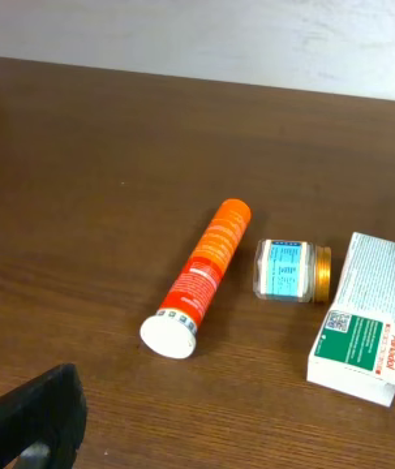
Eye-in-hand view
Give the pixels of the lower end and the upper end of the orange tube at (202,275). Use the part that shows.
(161,354) and (241,200)
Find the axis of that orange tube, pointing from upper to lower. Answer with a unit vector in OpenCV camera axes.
[-0.36, 0.62, -0.70]
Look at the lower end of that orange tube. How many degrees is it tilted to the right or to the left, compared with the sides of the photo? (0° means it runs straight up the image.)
28° left
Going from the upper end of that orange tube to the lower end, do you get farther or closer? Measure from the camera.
closer
